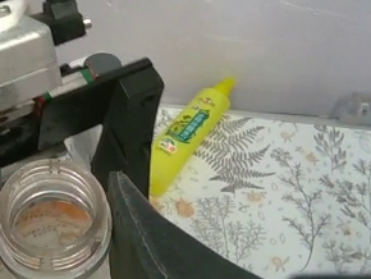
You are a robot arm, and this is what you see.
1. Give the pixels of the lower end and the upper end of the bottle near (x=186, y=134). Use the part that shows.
(x=145, y=190) and (x=229, y=76)
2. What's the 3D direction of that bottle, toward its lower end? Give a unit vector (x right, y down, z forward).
x=-0.44, y=0.62, z=-0.65
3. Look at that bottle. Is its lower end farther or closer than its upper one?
Closer
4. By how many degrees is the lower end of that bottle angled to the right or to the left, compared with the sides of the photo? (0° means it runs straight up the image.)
36° to the left
